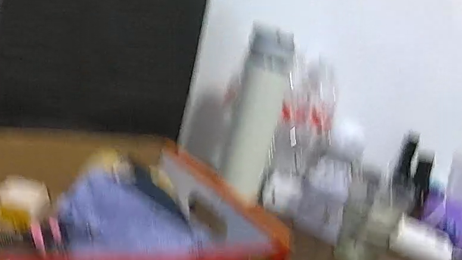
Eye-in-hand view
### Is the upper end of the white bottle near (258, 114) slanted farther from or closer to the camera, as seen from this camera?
closer

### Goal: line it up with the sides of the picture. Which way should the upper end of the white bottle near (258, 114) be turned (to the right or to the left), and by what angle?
turn it left by 13 degrees

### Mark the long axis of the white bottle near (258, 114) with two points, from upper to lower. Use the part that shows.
(275, 28) and (237, 200)

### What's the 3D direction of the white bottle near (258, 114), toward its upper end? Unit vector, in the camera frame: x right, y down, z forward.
[0.22, -0.96, -0.18]

